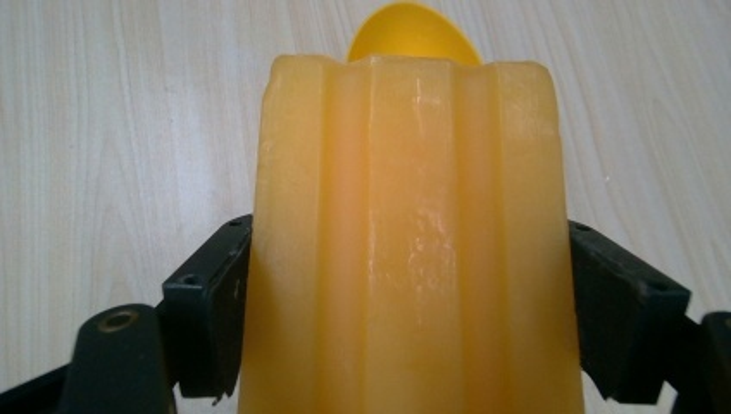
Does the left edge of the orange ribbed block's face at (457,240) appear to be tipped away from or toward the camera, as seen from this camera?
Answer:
toward
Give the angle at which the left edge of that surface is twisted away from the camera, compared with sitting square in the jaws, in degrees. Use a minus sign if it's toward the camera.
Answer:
-4
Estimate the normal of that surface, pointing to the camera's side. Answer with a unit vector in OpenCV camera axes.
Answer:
(0.09, -0.17, -0.98)
